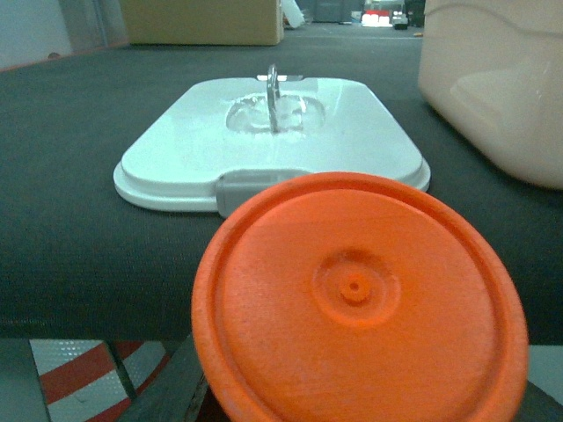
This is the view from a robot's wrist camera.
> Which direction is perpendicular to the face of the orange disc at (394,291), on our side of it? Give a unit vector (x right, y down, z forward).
(0.01, -0.32, -0.95)
